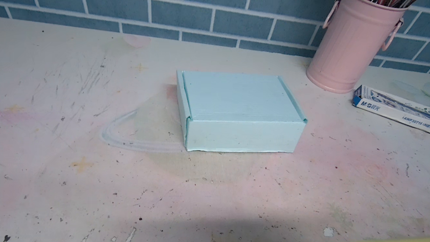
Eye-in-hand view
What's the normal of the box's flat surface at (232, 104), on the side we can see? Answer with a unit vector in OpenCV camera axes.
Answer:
x=0.18, y=-0.79, z=-0.58
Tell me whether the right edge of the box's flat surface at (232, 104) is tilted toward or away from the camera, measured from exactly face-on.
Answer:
Away.
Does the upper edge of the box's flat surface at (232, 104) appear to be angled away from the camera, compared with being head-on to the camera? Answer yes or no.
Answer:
Yes.
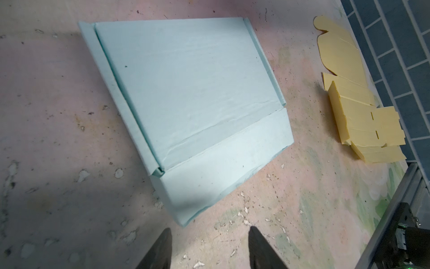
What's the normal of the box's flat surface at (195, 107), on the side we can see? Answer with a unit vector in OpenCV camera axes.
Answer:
x=0.46, y=-0.26, z=-0.85
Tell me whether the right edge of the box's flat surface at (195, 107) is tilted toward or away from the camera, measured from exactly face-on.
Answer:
Away.
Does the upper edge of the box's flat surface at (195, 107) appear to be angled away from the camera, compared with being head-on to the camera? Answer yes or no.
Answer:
Yes.
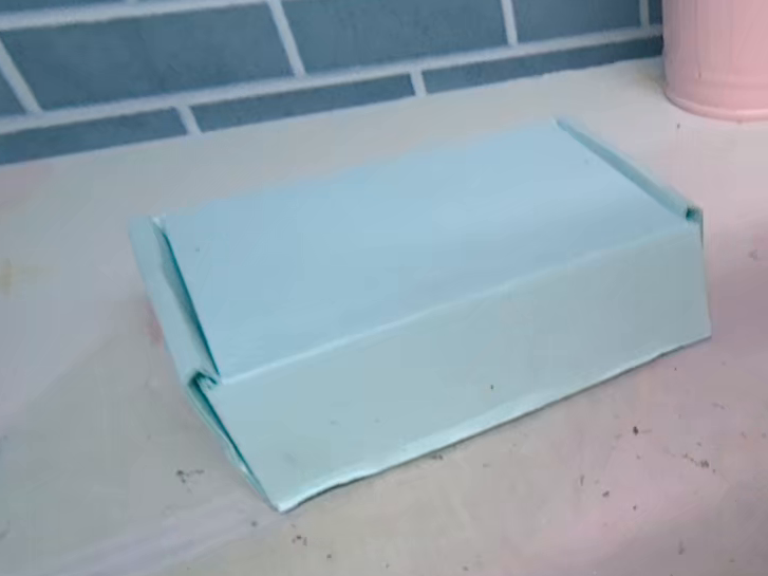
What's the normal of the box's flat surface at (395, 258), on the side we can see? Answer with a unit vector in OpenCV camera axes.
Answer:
x=-0.26, y=-0.84, z=-0.48
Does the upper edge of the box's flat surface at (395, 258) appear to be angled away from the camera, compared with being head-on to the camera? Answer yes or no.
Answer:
Yes.
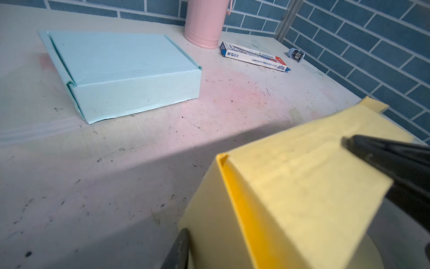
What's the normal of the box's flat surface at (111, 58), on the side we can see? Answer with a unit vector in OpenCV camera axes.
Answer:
x=0.30, y=-0.66, z=-0.69
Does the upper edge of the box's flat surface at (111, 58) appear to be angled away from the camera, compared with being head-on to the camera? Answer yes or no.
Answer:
Yes.
